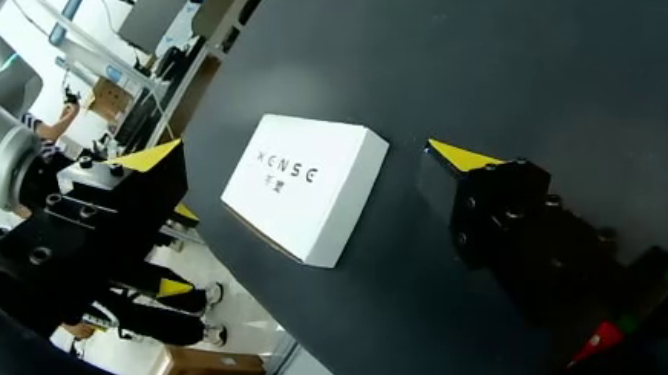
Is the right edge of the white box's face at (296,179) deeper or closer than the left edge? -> closer
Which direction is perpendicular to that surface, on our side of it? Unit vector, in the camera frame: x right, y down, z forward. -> (-0.62, -0.34, -0.71)
